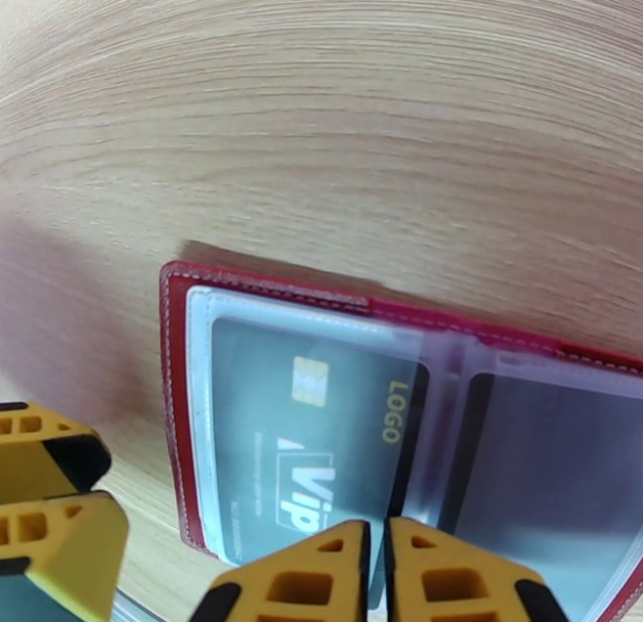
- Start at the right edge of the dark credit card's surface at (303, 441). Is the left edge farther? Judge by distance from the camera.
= yes
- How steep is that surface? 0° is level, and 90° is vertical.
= 2 degrees
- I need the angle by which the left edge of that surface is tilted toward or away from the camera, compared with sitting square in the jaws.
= away by 17 degrees
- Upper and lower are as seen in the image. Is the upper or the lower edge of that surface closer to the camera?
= upper
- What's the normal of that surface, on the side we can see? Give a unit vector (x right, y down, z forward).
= [-0.39, 0.18, -0.90]
